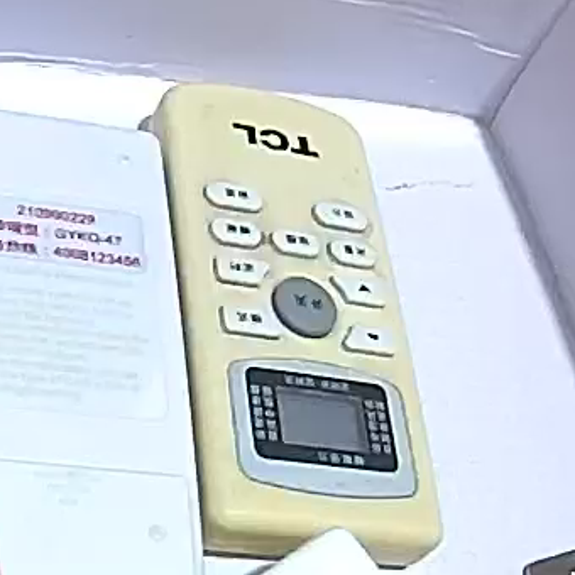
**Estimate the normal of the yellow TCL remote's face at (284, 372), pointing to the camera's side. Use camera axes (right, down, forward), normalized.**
(0.42, -0.55, -0.72)

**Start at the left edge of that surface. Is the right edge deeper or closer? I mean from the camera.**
deeper

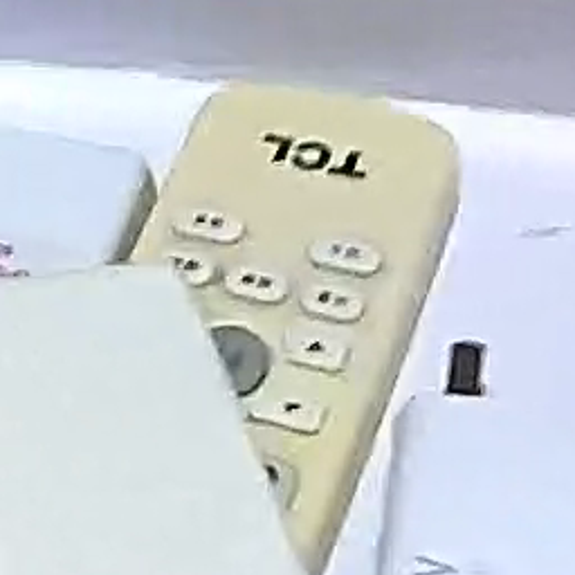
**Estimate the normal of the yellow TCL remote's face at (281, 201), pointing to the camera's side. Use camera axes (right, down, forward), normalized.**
(-0.09, -0.57, -0.82)

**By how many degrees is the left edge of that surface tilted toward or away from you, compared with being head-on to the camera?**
7° away from me

